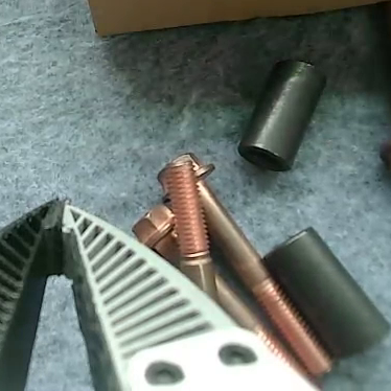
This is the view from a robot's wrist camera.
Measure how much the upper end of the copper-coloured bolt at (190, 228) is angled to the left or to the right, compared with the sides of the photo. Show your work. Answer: Ends: upper (175, 161); lower (207, 299)
Result: To the left by 13 deg.
